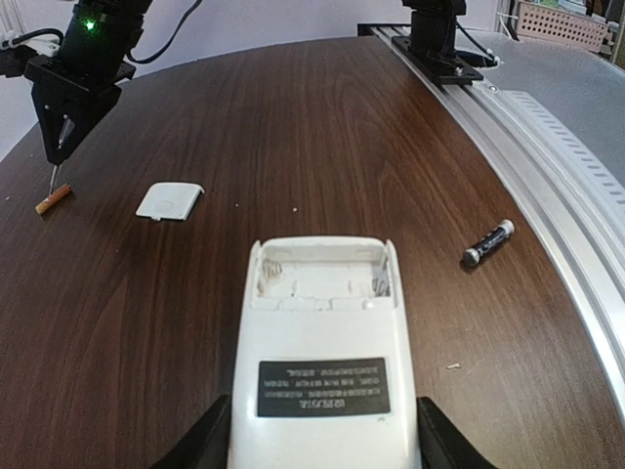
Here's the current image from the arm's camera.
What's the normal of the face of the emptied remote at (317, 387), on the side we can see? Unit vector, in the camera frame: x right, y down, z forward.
x=-0.02, y=-0.66, z=-0.75
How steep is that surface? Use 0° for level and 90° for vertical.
5°.
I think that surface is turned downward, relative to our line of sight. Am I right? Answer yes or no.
No.
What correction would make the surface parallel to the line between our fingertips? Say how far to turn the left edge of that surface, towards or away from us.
0°.
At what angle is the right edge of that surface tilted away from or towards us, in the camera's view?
Towards by 1°.
